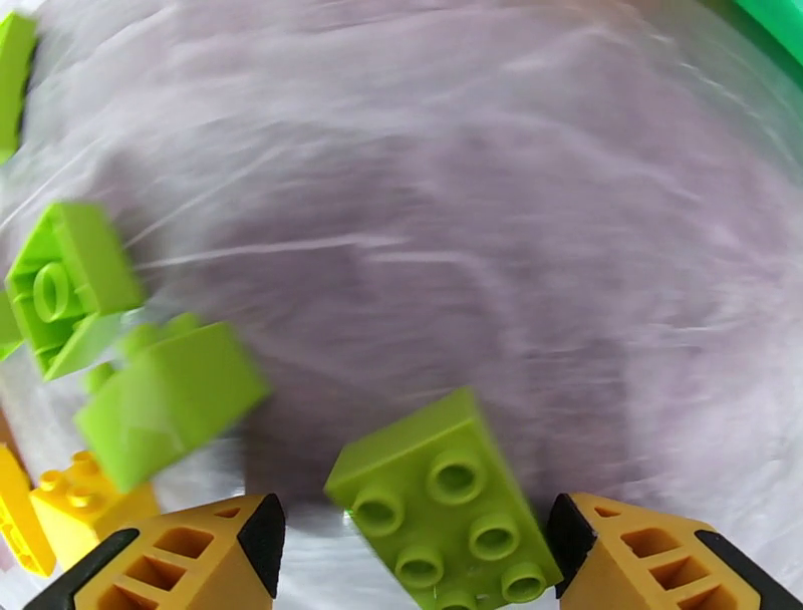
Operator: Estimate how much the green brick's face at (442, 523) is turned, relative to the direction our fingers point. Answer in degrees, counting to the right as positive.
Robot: -2
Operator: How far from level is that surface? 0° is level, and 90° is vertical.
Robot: 3°.
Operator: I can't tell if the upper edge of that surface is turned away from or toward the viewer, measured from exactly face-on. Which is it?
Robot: Toward the viewer.
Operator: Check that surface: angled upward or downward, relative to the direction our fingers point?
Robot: Upward.
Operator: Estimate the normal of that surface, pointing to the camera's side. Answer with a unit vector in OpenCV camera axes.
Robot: x=-0.06, y=0.07, z=-1.00
